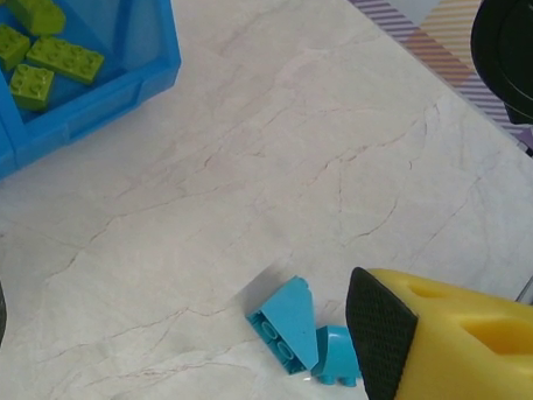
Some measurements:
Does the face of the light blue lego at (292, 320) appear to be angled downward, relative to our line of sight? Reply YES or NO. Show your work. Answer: Normal (right, down, forward): [0.35, -0.41, -0.84]
Result: NO
